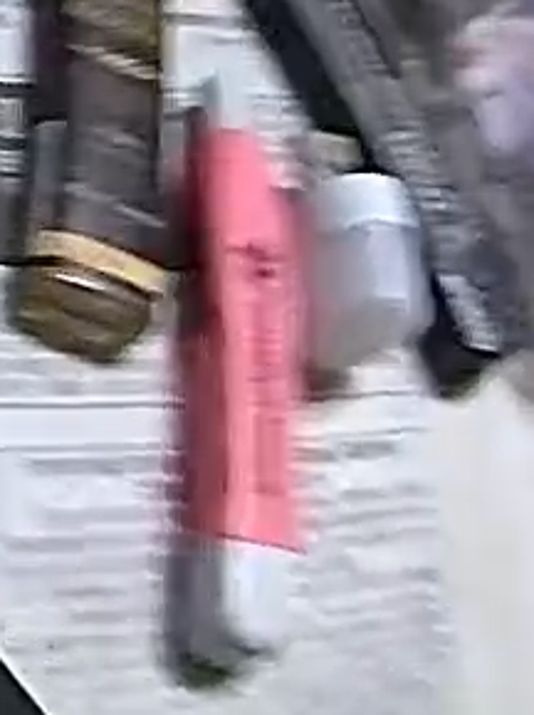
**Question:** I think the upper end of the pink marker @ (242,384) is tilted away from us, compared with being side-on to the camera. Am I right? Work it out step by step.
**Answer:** Ends: upper (227,96); lower (230,673)
Axis, lower to upper (right, down, forward): [-0.06, -0.91, 0.41]
Result: yes

